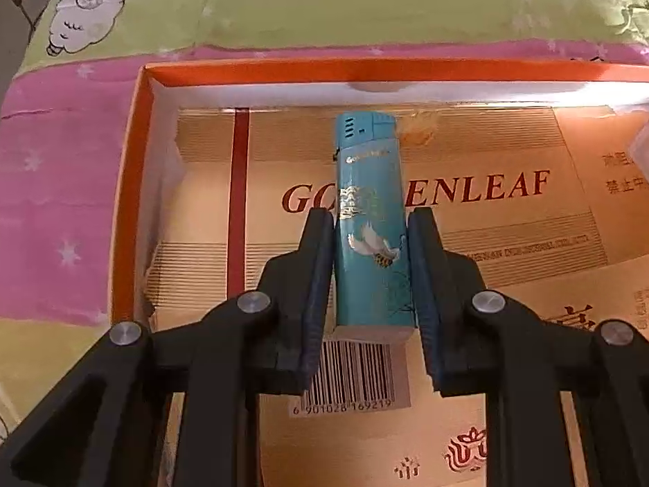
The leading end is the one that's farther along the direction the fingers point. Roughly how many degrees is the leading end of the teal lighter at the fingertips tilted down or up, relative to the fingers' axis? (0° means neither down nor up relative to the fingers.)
34° up

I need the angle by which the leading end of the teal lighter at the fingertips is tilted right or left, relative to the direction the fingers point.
1° left

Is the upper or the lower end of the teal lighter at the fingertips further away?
upper

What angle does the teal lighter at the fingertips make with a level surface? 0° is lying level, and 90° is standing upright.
8°

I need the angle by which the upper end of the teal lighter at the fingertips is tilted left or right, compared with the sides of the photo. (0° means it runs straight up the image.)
1° left

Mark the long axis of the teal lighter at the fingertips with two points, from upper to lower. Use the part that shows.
(370, 111) and (374, 328)

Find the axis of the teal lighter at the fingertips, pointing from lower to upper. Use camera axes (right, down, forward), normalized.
(0.04, -0.92, 0.38)

